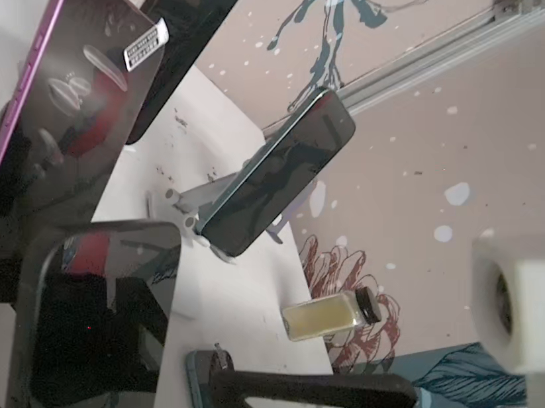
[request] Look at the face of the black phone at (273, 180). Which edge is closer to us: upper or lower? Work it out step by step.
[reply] Normal (right, down, forward): [0.60, 0.57, -0.57]
Result: Upper.
